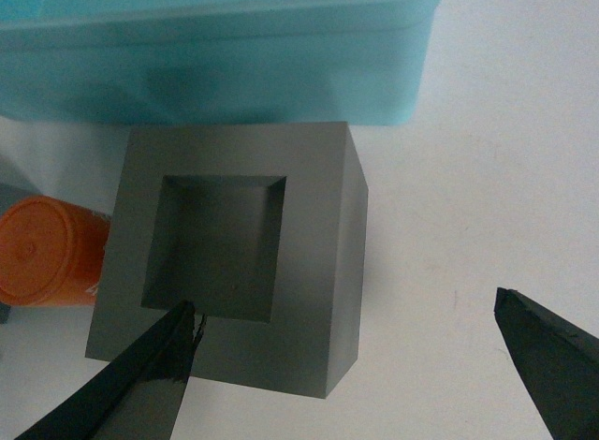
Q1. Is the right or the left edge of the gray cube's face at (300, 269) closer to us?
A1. Right

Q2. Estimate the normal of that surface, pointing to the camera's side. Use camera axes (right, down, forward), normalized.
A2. (-0.26, -0.23, -0.94)

